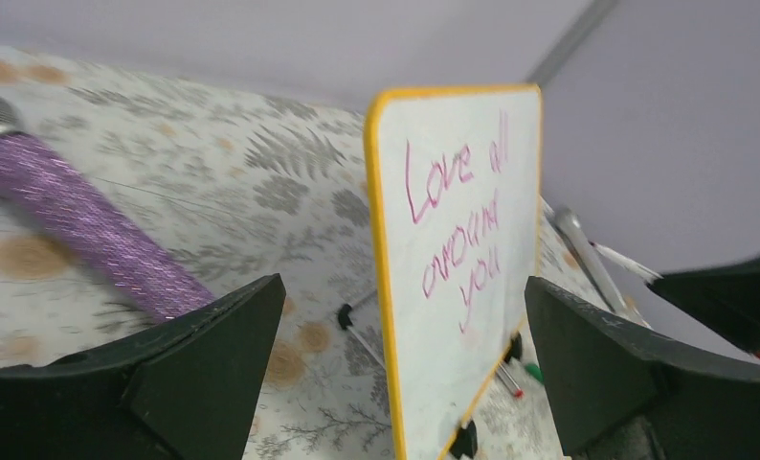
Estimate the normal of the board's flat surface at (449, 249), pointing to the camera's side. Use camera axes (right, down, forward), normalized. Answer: [0.82, 0.10, -0.56]
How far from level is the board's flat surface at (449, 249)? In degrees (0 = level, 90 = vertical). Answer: 47°
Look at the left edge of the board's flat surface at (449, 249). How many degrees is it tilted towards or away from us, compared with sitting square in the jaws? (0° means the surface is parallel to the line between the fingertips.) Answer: 59° towards us
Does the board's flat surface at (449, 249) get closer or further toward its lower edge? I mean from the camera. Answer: Further
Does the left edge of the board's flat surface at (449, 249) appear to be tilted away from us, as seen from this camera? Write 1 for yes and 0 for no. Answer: 0
